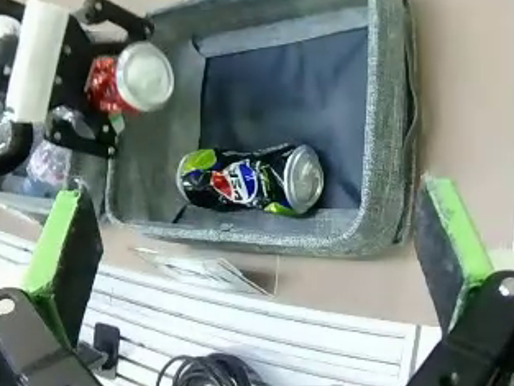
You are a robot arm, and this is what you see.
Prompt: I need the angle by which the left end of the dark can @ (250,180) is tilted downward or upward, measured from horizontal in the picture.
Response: 3° down.

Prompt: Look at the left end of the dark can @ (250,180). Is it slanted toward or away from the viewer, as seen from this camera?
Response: Away.

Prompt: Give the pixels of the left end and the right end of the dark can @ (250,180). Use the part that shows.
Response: (178,184) and (322,176)

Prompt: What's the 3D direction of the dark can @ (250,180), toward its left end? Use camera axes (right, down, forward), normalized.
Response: (-0.84, 0.04, 0.54)

